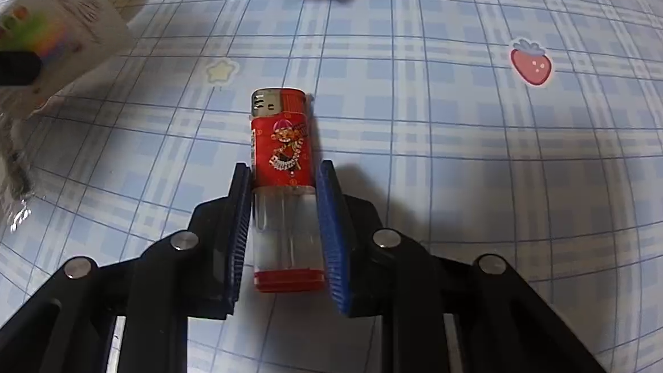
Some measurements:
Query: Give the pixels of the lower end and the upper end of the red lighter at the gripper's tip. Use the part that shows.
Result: (288, 292) and (278, 88)
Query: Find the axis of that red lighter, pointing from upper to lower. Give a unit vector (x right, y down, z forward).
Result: x=0.11, y=0.93, z=-0.35
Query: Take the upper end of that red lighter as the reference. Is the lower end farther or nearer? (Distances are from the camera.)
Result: Nearer
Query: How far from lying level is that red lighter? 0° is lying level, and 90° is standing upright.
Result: 2°
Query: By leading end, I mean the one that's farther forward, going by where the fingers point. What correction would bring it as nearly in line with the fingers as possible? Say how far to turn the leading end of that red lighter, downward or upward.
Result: Turn it 38° down
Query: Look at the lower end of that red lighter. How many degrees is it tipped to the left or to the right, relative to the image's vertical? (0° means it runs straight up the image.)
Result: 3° right
